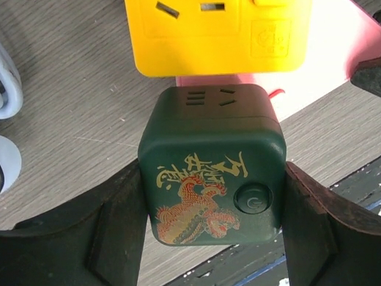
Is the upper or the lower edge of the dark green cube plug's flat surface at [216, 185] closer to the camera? upper
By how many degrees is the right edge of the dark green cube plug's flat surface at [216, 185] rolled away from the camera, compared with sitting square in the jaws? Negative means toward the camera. 1
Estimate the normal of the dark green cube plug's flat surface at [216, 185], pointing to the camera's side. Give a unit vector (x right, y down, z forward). x=-0.06, y=0.47, z=-0.88
